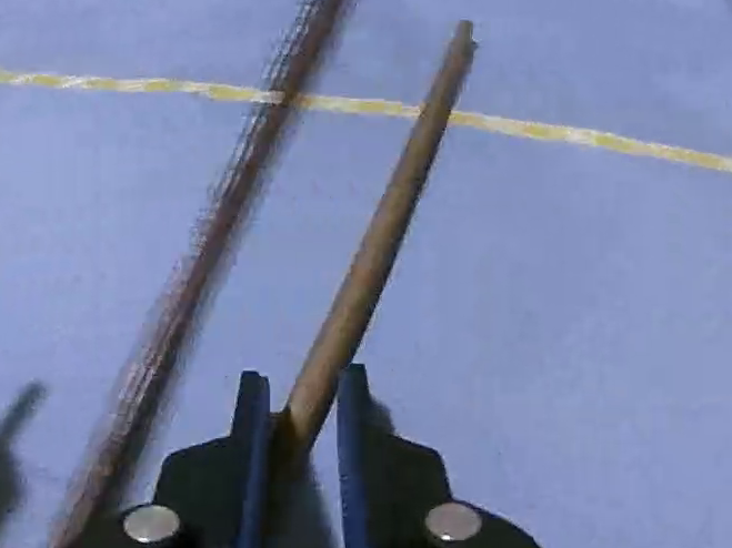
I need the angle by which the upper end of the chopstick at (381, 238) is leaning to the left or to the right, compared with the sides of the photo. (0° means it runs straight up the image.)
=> 24 degrees right
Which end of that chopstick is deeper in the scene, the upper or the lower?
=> upper
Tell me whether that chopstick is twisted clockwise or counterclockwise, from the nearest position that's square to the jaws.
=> CW
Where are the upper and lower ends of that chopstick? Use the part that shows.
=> (472, 23) and (285, 451)
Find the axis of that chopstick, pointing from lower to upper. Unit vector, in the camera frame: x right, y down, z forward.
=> (0.36, -0.82, 0.45)
